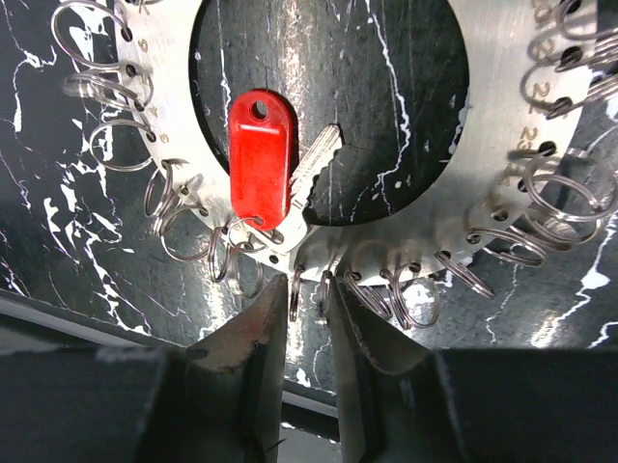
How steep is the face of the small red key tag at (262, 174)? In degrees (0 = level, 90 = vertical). 4 degrees.
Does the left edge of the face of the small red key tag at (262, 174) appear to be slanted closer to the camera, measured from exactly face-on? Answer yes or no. No.
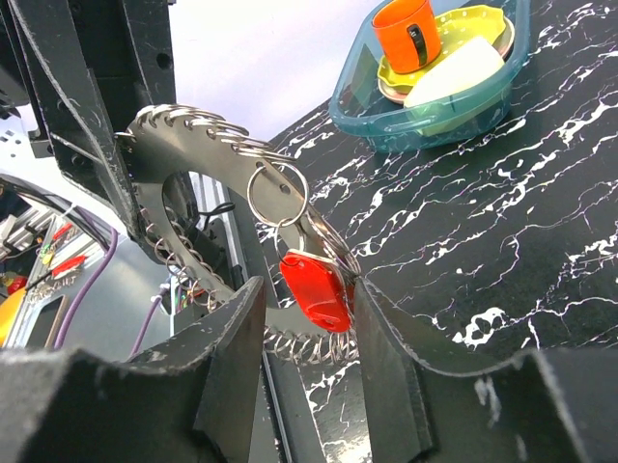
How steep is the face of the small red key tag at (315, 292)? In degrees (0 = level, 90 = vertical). 72 degrees.
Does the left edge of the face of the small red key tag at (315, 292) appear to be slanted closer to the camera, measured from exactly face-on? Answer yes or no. No.
